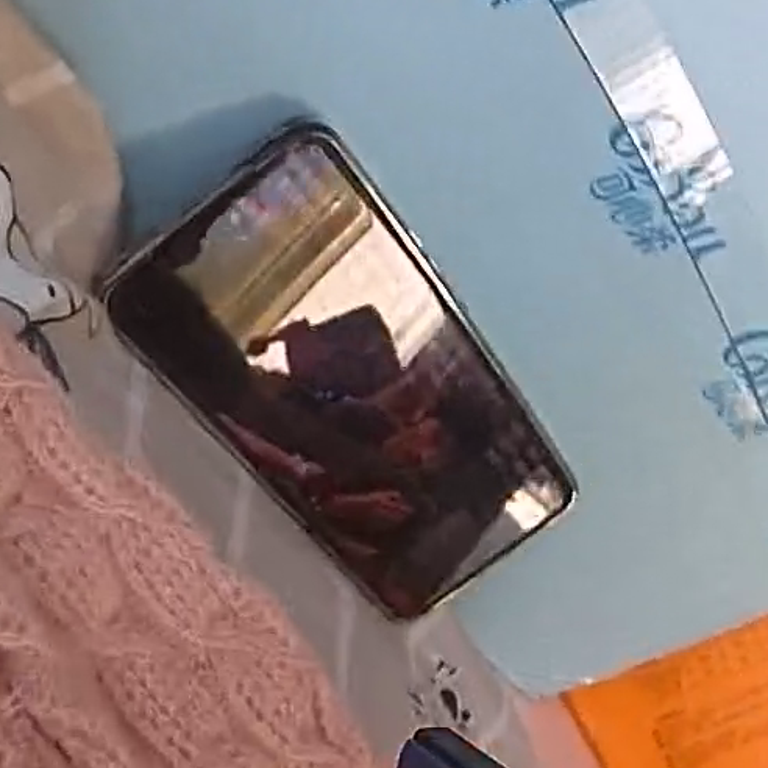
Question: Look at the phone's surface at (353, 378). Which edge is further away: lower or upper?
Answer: lower

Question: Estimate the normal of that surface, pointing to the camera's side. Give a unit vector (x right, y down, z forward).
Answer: [0.36, 0.46, -0.81]

